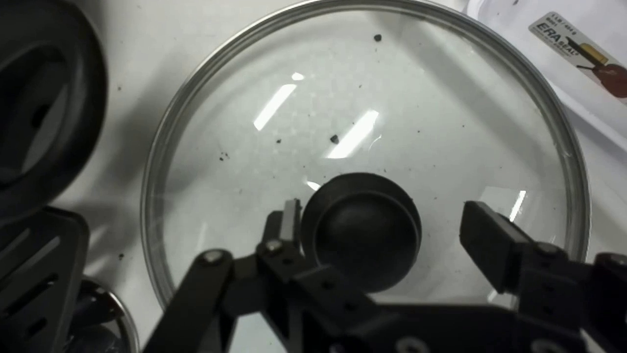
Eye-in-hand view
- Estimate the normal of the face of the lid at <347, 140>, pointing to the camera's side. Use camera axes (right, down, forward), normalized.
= (0.01, -0.02, -1.00)
